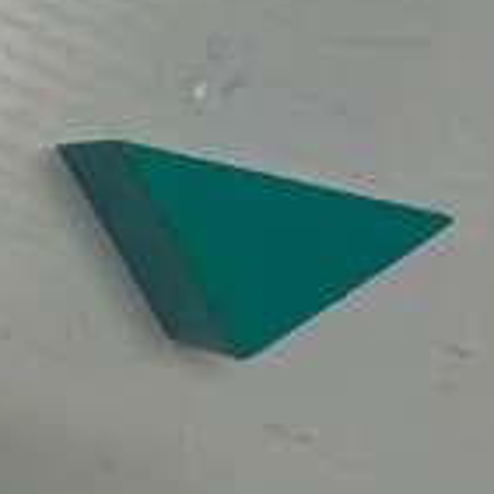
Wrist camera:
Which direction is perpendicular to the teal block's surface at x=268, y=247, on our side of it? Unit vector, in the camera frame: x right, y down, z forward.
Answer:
(0.41, 0.08, -0.91)
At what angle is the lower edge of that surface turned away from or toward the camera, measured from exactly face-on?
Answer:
away by 5°
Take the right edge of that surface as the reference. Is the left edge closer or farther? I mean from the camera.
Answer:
closer
